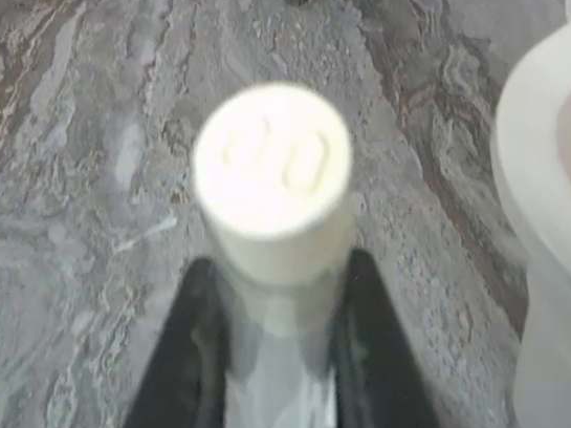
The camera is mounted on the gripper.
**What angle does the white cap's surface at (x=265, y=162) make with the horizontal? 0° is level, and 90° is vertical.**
7 degrees

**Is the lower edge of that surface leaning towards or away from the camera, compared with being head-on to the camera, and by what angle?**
towards by 23 degrees

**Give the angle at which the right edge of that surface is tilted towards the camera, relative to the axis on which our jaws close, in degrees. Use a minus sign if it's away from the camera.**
1

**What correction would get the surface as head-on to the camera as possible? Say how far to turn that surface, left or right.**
turn it right by 1 degree

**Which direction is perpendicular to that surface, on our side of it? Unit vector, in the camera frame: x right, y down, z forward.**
x=0.00, y=-0.34, z=-0.94

